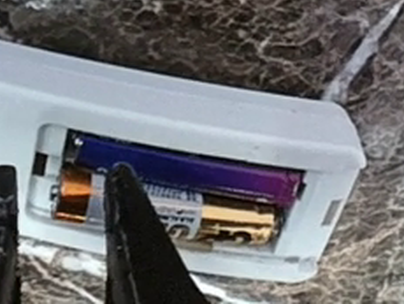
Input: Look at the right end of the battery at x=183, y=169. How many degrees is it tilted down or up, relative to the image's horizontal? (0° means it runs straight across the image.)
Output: Down by 11 degrees
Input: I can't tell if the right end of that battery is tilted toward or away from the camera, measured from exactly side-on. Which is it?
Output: Away from the camera
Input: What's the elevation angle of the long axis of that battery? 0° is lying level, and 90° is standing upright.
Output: 0 degrees
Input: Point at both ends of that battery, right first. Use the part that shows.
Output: x=301, y=190 and x=67, y=143
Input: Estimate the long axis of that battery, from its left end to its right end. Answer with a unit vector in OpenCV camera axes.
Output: [0.96, 0.21, 0.17]
